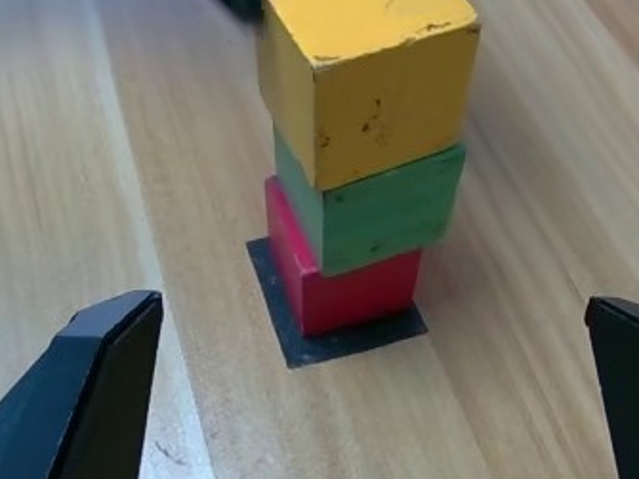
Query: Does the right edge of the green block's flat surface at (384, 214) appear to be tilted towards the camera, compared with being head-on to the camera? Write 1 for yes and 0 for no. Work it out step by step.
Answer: Normal (right, down, forward): [0.36, 0.75, -0.55]
Result: 0
